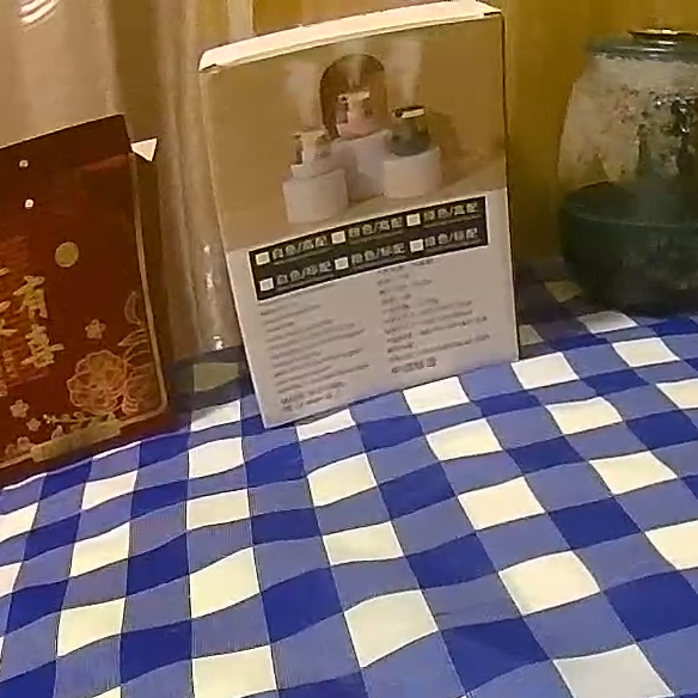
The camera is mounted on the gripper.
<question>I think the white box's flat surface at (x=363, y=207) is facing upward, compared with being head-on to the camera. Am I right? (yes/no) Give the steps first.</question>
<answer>Normal (right, down, forward): x=0.13, y=0.32, z=-0.94
Result: no</answer>
